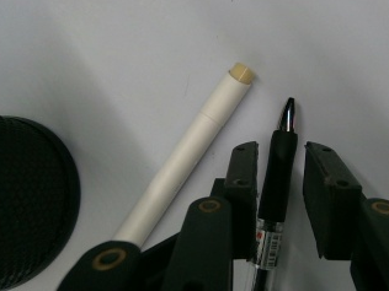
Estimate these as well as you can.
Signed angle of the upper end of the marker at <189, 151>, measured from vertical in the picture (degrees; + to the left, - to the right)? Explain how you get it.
Ends: upper <247, 67>; lower <124, 245>
Result: -35

